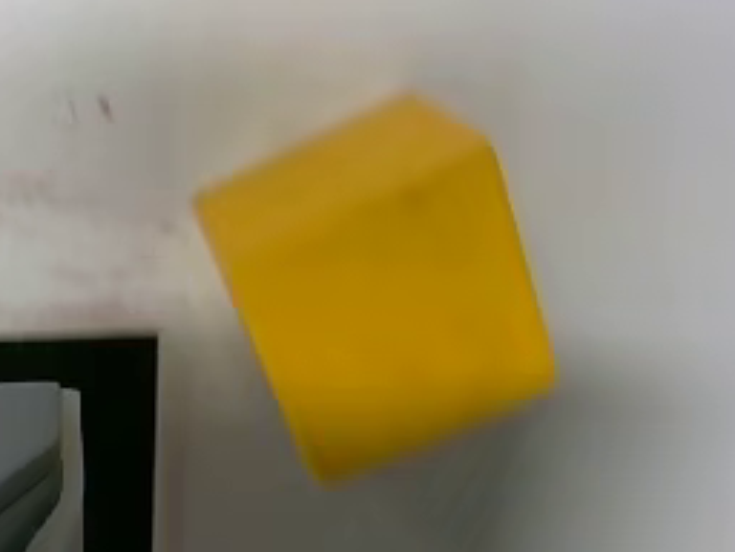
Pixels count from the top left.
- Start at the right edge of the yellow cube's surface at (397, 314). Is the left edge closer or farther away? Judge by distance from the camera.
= Closer.
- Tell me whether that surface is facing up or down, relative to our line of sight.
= Down.
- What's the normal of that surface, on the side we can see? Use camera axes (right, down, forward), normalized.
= (0.26, 0.28, -0.92)
